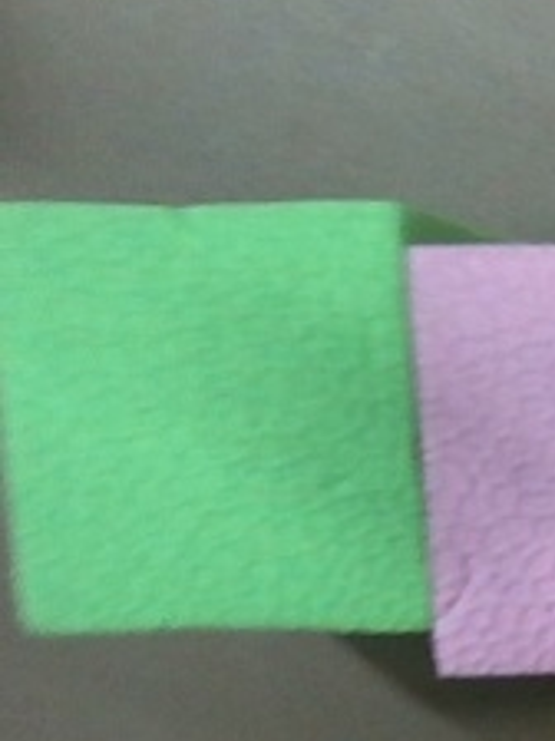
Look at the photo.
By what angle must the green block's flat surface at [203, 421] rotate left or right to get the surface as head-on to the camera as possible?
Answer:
Turn it right by 33 deg.
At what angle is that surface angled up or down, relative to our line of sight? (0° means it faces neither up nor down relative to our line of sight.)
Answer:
Up by 1 deg.
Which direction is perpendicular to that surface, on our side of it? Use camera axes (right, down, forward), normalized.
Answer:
x=-0.52, y=-0.05, z=-0.86
